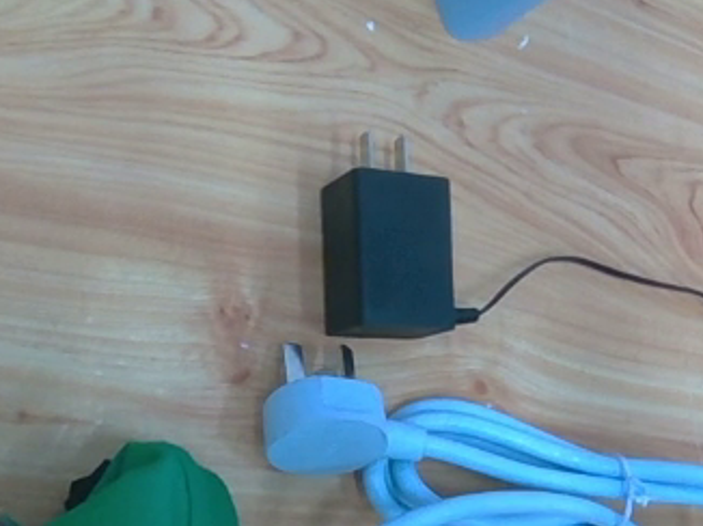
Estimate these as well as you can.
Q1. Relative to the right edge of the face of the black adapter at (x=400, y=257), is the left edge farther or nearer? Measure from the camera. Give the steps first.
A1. Normal (right, down, forward): (0.45, -0.21, -0.87)
Result: nearer

